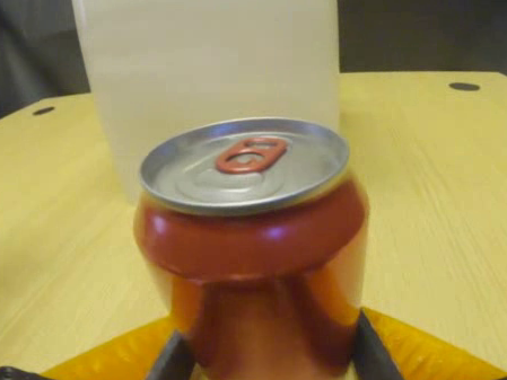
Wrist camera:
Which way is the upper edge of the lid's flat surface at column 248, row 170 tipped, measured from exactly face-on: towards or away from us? away from us
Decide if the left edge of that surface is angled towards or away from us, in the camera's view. away from us
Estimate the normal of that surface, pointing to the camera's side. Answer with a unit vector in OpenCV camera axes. [-0.12, -0.81, -0.57]
